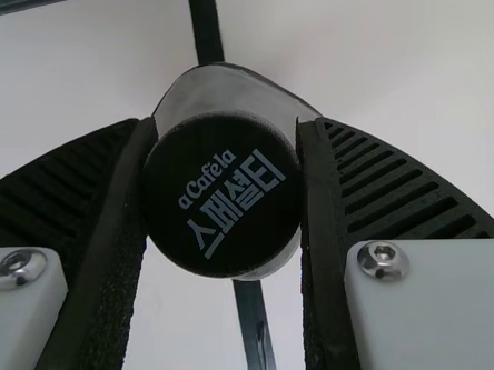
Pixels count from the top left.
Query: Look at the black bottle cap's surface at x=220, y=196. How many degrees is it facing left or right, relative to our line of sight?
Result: 7 deg left
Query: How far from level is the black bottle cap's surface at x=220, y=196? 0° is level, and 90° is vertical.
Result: 11 deg
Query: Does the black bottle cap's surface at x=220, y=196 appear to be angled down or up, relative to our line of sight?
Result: down
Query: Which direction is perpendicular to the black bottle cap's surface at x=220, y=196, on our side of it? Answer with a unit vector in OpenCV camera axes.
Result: (-0.06, 0.27, -0.96)
